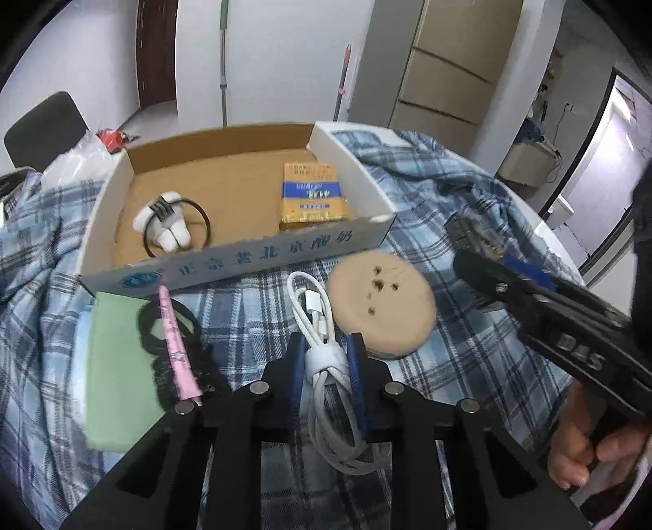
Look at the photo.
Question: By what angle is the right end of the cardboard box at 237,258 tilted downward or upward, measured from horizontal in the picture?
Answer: Upward by 12°

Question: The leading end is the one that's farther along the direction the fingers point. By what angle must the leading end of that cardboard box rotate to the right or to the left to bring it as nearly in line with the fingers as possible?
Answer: Turn it to the left by 66°

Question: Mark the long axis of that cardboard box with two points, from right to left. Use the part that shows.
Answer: 398,230 and 83,295

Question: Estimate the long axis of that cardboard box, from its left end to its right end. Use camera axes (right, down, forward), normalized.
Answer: [0.90, -0.19, 0.38]

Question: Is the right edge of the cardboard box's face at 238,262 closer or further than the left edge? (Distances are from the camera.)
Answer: Further

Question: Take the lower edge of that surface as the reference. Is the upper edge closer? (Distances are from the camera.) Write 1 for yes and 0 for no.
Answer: 1

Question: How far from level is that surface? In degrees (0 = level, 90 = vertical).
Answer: 90°

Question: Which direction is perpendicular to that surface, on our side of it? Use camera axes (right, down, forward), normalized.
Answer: [0.38, 0.77, -0.51]

